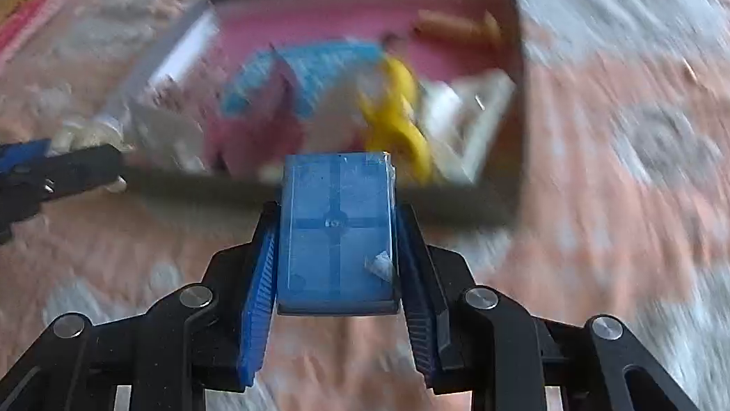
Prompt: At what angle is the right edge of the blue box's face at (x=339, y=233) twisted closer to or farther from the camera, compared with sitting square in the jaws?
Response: Closer by 4 degrees.

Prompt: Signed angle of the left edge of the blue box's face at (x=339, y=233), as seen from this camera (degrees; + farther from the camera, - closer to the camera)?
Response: 4

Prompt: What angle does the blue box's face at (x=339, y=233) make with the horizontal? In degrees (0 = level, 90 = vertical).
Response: 14 degrees.

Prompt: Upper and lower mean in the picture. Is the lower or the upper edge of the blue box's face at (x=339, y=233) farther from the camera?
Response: Upper.

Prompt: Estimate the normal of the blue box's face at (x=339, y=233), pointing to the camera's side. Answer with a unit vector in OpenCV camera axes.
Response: [-0.01, -0.40, -0.92]

